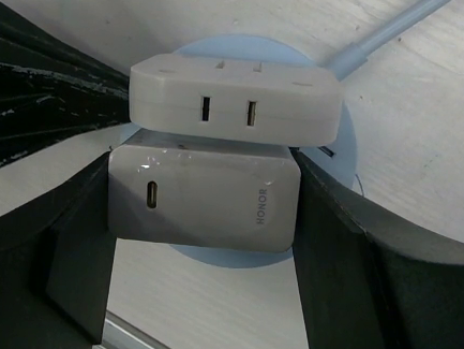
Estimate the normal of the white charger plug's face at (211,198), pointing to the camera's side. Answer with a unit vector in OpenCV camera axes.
x=-0.03, y=0.28, z=-0.96
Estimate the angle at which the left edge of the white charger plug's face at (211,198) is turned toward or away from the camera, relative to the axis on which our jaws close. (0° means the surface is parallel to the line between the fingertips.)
away from the camera by 5 degrees
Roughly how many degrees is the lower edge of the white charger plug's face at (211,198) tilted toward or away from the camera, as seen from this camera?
away from the camera by 19 degrees
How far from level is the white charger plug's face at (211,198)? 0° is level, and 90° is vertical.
6 degrees
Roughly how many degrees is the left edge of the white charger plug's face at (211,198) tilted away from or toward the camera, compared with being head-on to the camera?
away from the camera by 4 degrees
